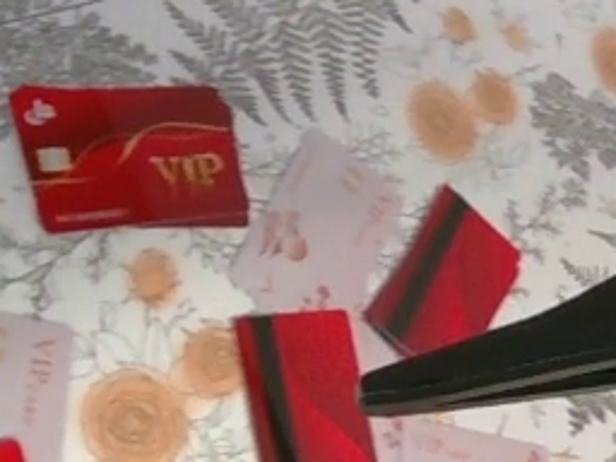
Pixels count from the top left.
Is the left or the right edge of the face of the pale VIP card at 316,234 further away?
right
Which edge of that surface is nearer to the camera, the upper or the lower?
lower
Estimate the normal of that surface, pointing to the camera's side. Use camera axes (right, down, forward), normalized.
[0.51, -0.30, -0.81]
